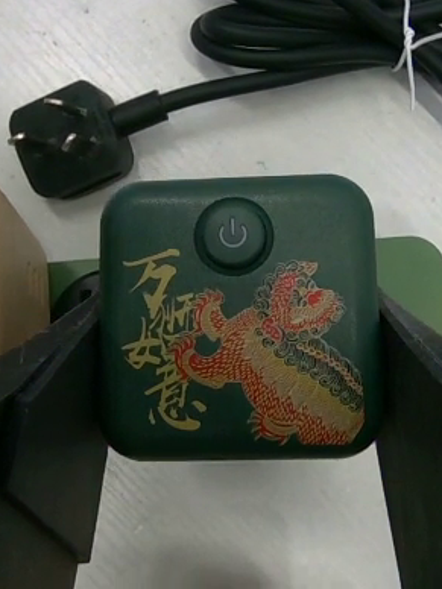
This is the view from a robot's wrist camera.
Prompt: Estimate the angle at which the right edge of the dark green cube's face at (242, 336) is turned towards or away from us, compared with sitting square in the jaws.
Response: towards by 2 degrees

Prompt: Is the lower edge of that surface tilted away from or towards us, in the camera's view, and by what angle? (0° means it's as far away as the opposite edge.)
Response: towards by 1 degree

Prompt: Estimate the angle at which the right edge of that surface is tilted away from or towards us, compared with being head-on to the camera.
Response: towards by 2 degrees

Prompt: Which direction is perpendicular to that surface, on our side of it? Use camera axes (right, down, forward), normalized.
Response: x=-0.07, y=-0.09, z=-0.99

